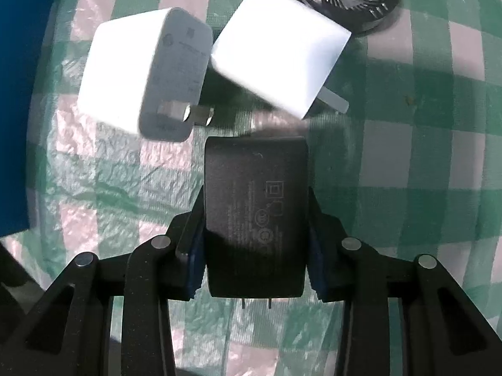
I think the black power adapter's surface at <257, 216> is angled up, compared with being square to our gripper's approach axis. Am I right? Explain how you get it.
Normal (right, down, forward): [-0.04, 0.12, -0.99]
Fingers: [0.02, -0.47, 0.88]
Result: Yes
